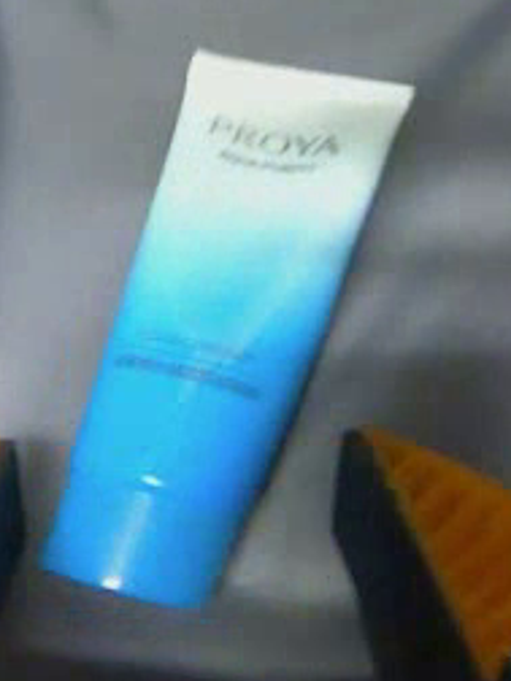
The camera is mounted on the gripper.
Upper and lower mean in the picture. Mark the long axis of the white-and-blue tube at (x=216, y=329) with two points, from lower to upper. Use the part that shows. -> (x=125, y=597) and (x=298, y=58)
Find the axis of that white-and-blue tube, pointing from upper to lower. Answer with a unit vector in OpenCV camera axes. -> x=-0.24, y=0.95, z=-0.21
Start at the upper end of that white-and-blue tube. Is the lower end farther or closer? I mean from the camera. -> Closer.
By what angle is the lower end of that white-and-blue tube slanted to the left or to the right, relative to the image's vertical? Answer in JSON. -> {"direction": "left", "degrees": 18}
